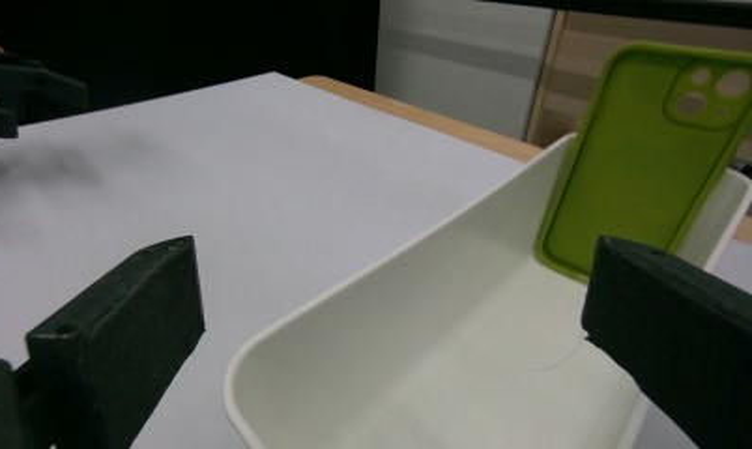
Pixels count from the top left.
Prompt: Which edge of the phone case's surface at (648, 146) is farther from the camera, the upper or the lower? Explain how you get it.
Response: Normal (right, down, forward): (-0.59, 0.31, -0.75)
Result: the lower edge

